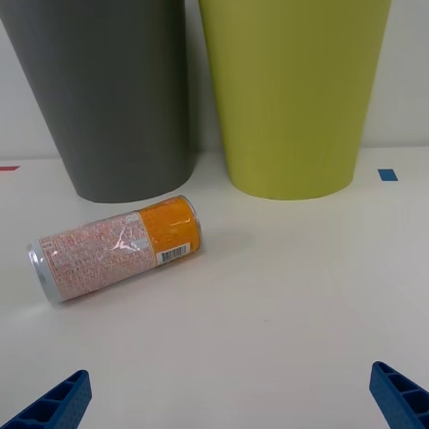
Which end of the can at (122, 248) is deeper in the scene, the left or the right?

Right.

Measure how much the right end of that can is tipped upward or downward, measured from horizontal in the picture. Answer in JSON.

{"direction": "up", "degrees": 21}

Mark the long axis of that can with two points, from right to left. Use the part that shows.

(197, 219) and (39, 281)

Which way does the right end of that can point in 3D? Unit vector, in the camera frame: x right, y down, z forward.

(0.86, -0.34, 0.39)

